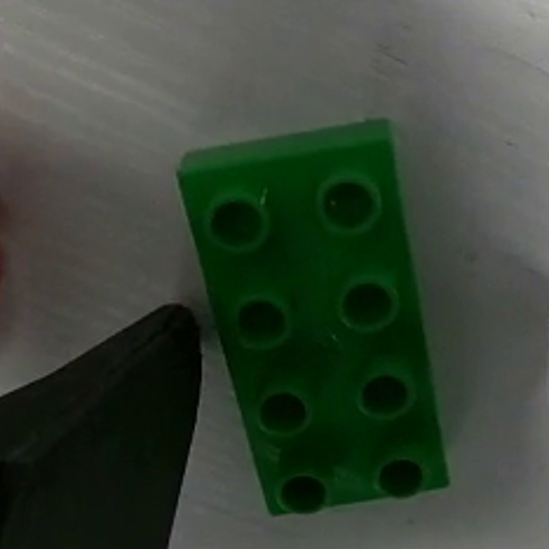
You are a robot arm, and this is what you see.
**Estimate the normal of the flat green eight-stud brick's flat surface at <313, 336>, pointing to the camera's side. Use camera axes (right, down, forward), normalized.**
x=-0.05, y=0.44, z=-0.90

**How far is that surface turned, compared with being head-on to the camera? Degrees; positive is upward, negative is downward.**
-30

